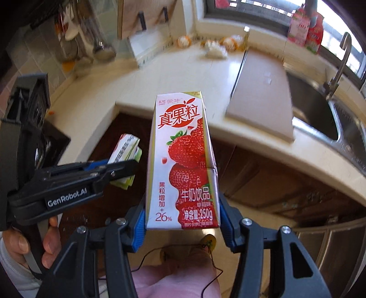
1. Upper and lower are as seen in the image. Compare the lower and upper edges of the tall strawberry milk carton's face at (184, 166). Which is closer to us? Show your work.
Normal (right, down, forward): [-0.10, -0.50, -0.86]
Result: lower
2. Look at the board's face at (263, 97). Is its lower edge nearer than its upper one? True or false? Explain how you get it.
Normal (right, down, forward): [-0.10, -0.48, -0.87]
Result: true
